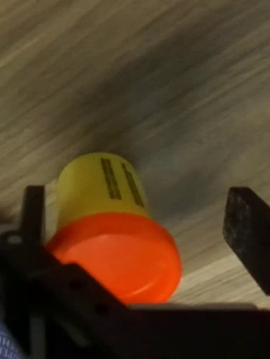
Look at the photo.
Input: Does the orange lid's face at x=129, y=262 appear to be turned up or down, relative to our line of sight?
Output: down
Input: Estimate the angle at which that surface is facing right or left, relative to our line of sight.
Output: right by 6 degrees
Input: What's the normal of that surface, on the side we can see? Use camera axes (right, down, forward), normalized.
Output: [0.09, 0.63, -0.77]
